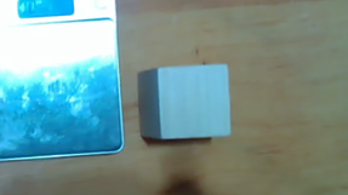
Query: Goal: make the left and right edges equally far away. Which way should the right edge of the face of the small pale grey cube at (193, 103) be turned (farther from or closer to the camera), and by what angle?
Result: Turn it 19° closer to the camera.
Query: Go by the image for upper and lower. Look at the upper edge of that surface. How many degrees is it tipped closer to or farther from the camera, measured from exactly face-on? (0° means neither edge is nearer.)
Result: 0°.
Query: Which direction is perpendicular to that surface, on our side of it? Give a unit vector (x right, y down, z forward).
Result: x=0.29, y=-0.01, z=-0.96
